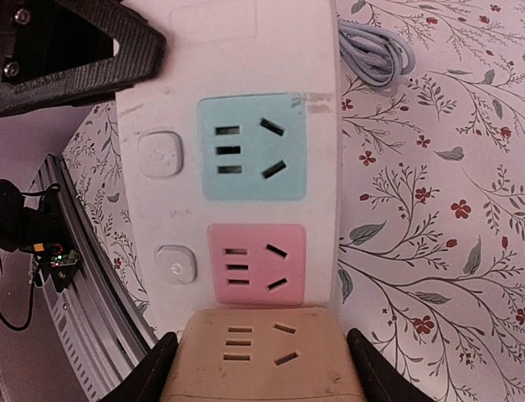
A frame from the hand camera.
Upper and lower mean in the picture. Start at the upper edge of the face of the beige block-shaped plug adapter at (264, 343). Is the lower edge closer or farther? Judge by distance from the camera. closer
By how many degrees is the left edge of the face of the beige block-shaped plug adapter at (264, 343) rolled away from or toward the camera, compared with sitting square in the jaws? 0°
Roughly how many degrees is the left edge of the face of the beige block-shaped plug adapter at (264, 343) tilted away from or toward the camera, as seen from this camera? 2° away
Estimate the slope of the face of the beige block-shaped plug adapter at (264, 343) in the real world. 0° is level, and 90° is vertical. 56°
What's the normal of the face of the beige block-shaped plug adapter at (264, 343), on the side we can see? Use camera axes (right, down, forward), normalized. [-0.03, -0.96, -0.29]
